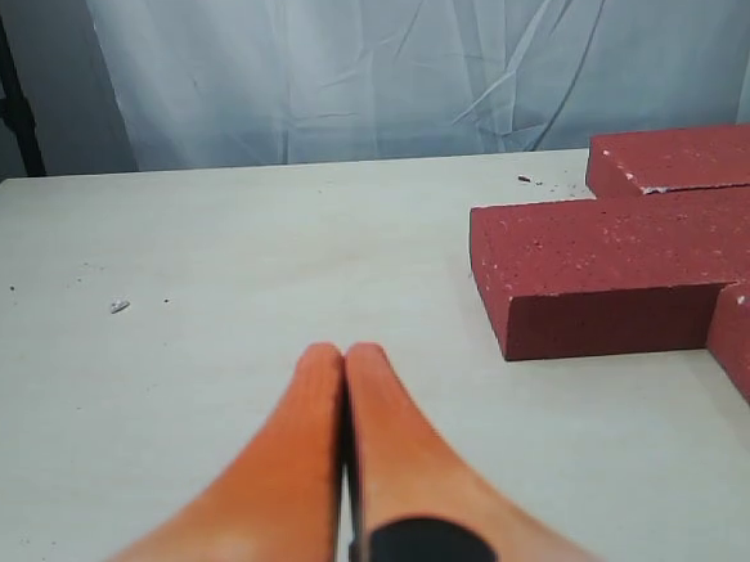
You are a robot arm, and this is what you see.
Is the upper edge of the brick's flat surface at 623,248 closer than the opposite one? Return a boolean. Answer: False
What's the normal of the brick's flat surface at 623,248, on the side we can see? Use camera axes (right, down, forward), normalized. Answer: x=-0.04, y=-0.83, z=-0.56
